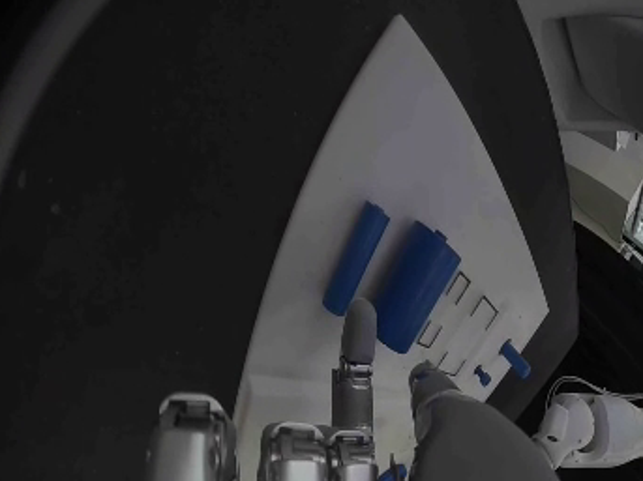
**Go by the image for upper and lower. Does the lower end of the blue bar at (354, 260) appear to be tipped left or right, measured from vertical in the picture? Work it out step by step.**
Ends: lower (331, 312); upper (380, 208)
Result: left

